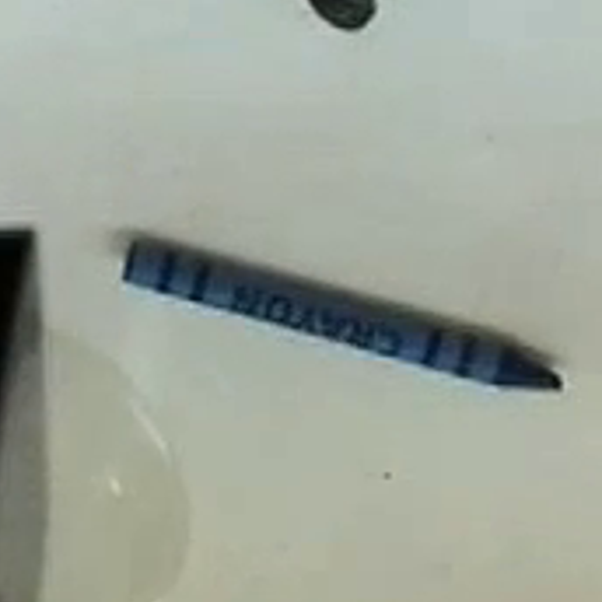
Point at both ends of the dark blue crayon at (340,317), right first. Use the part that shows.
(559,380) and (122,256)
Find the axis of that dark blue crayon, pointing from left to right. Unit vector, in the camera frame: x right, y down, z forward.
[0.96, 0.27, -0.03]
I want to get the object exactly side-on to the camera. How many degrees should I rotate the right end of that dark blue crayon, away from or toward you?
turn it away from me by 1 deg
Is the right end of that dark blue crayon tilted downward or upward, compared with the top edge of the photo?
down
